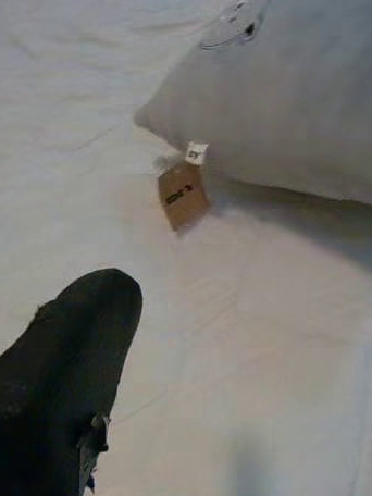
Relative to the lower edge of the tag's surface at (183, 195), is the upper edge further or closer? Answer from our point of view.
closer
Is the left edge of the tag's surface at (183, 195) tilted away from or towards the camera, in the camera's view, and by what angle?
towards by 39°
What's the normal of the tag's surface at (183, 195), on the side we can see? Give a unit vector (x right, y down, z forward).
[0.61, 0.30, -0.73]
